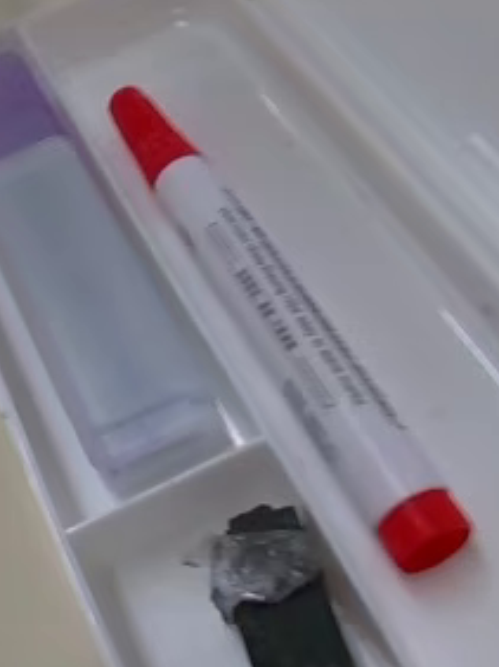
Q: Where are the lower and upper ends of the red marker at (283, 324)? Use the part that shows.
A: (444, 559) and (120, 89)
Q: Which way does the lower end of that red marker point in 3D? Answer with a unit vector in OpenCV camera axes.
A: [0.46, 0.69, -0.56]
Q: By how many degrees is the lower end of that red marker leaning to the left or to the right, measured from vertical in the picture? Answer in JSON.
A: {"direction": "right", "degrees": 35}
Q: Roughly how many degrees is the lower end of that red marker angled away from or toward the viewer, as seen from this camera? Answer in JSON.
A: {"direction": "toward", "degrees": 37}
